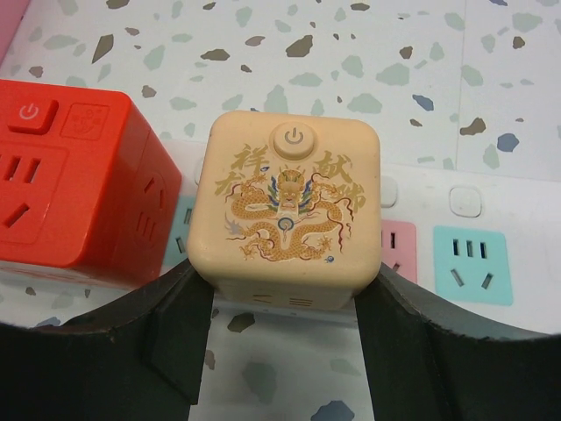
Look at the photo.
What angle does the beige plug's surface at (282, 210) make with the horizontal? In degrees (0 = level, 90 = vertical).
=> 1 degree
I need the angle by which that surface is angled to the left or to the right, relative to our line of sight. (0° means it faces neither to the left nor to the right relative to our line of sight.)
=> 1 degree to the left
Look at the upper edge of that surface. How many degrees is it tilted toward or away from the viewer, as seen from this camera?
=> 22 degrees away from the viewer
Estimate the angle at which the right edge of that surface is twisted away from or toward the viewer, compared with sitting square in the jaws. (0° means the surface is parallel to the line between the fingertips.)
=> 0 degrees
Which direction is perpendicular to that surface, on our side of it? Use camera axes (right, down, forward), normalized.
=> x=-0.02, y=-0.37, z=-0.93
